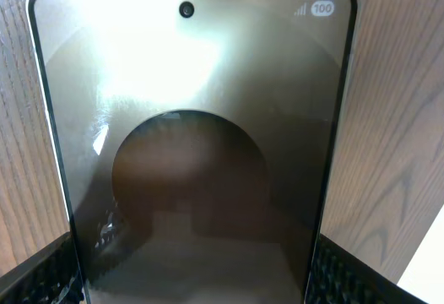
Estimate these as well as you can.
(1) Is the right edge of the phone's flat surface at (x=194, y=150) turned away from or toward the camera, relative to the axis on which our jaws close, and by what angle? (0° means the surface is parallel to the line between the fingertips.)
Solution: Toward the camera by 1°.
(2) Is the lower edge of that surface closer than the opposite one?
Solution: Nope.
